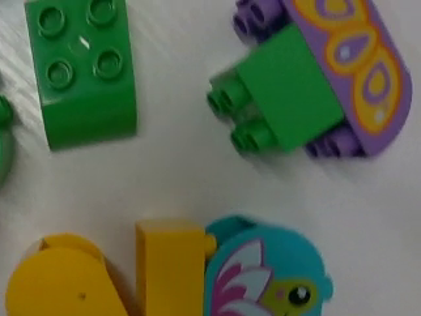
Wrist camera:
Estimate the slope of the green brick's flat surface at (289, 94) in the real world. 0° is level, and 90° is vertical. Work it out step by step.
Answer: Normal (right, down, forward): (0.18, 0.06, -0.98)
Up: (0.23, 0.04, -0.97)
Result: 4 degrees
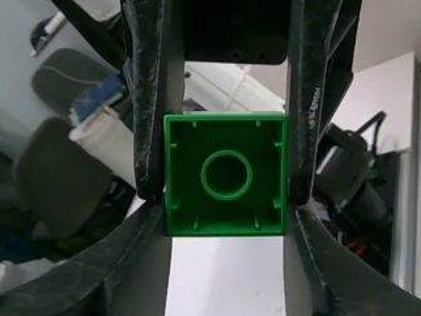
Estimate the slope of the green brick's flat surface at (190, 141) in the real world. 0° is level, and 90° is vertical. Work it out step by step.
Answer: Normal (right, down, forward): (0.03, 0.21, -0.98)
Up: (-0.65, -0.62, -0.44)
Result: 74 degrees
